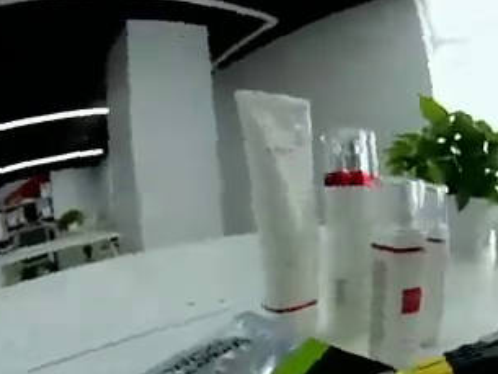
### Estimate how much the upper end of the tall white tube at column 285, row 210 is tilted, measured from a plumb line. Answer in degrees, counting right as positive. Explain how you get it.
Ends: upper column 271, row 86; lower column 296, row 336
Axis, lower to upper (right, down, forward): (-0.11, -0.99, 0.07)
Up: (-0.08, -1.00, 0.03)
Result: -2

